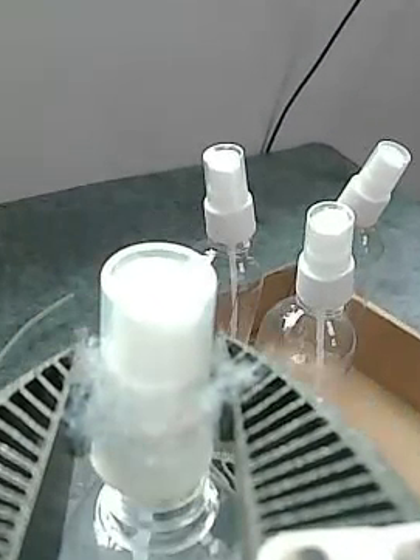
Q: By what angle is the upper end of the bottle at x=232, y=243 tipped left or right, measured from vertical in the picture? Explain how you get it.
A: Ends: upper x=222, y=143; lower x=243, y=342
Result: 6° left
